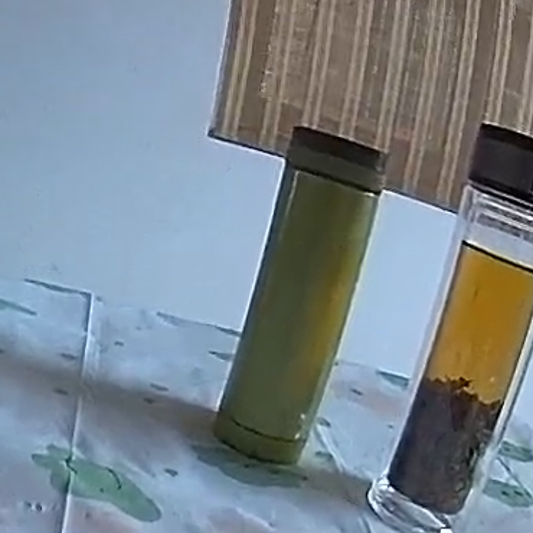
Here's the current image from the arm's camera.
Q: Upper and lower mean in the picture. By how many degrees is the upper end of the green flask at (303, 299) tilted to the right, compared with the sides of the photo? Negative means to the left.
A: 15
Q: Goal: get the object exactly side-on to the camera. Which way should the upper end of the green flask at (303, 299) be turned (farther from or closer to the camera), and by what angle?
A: turn it farther from the camera by 7°
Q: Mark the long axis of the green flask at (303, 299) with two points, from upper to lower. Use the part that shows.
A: (341, 137) and (253, 459)
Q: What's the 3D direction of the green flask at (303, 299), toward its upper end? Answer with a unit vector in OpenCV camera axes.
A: x=0.27, y=-0.96, z=-0.10
